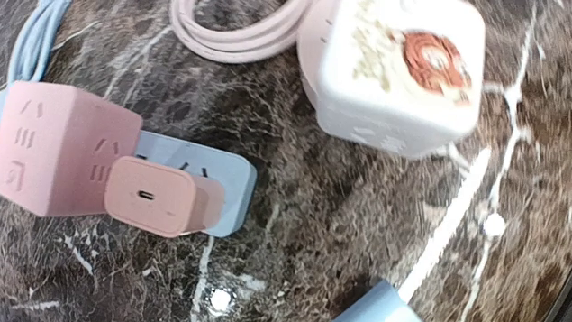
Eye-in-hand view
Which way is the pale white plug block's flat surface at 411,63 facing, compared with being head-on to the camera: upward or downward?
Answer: upward
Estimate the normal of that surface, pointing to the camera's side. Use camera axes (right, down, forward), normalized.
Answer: x=-0.10, y=-0.13, z=-0.99
